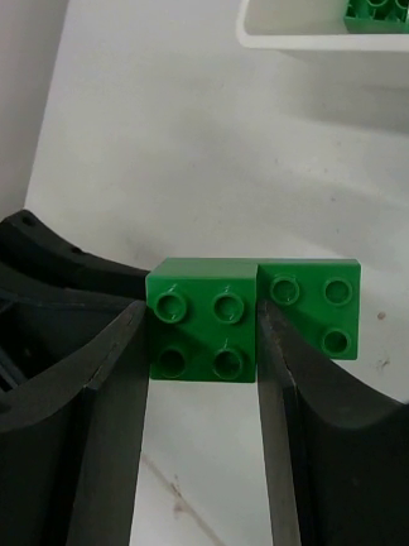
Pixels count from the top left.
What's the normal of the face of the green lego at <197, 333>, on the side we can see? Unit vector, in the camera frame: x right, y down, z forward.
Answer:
x=-0.09, y=0.19, z=-0.98
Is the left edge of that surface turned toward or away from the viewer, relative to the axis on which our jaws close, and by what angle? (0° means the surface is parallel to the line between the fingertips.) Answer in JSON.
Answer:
{"direction": "away", "degrees": 3}
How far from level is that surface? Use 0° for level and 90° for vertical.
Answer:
45°
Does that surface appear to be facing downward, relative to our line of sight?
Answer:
yes
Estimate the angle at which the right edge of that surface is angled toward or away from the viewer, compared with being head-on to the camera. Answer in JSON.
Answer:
{"direction": "toward", "degrees": 6}
